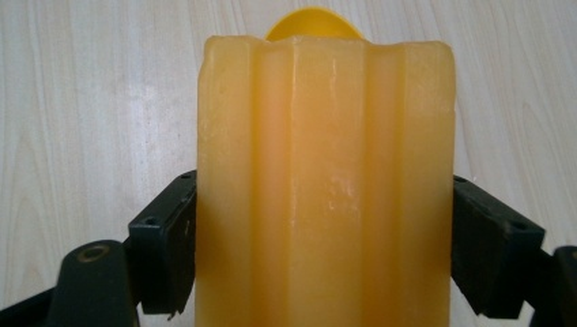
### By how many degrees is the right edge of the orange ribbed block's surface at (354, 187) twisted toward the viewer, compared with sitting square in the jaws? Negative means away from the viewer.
-4

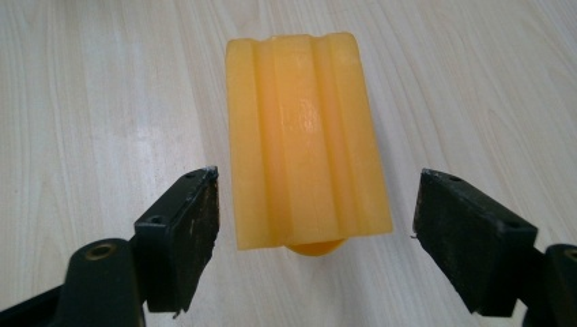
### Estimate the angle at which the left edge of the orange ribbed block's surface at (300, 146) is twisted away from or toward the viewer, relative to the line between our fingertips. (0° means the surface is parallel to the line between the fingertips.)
toward the viewer by 3 degrees

